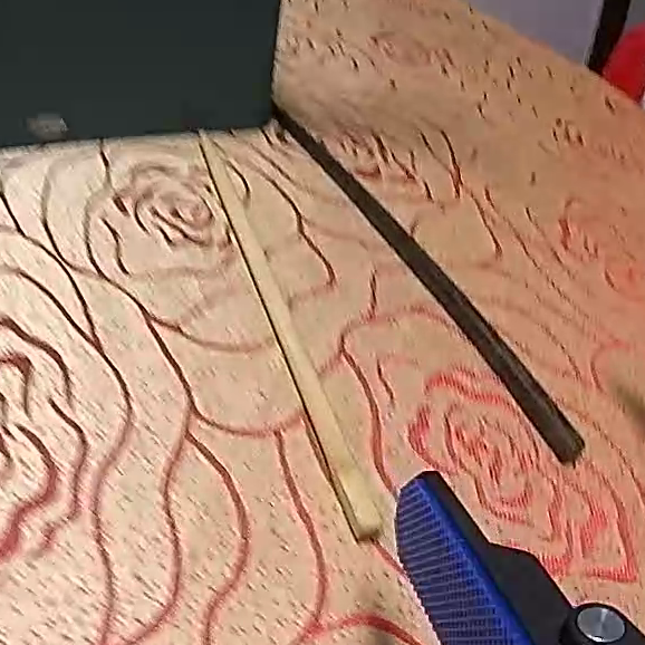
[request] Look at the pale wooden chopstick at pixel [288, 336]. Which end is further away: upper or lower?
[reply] Upper
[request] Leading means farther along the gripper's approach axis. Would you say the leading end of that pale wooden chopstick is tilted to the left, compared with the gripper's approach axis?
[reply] Yes
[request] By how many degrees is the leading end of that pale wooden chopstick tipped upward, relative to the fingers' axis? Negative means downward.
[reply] 25
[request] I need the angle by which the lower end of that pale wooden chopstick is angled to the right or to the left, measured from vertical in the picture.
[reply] 23 degrees right
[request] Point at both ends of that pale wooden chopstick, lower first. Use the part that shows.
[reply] [369, 542] and [200, 133]
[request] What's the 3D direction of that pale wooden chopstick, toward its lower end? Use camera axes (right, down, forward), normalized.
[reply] [0.32, 0.66, -0.68]
